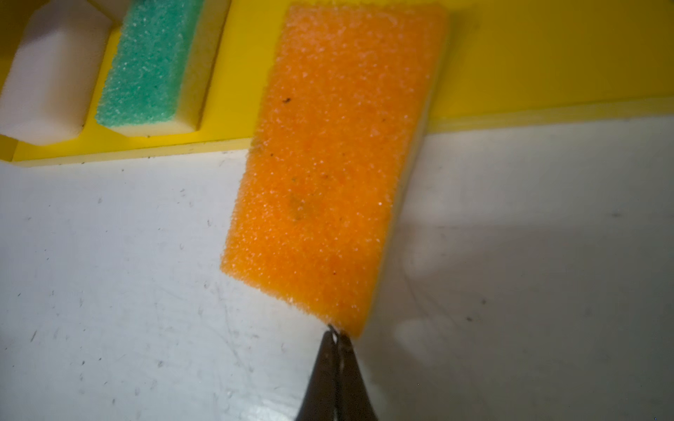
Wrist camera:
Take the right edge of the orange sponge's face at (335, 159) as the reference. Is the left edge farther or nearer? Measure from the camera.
Farther
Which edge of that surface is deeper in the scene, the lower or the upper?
Upper
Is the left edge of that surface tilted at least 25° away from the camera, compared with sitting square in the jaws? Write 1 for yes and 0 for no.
0
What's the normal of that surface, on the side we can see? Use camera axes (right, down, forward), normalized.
(-0.26, -0.08, -0.96)
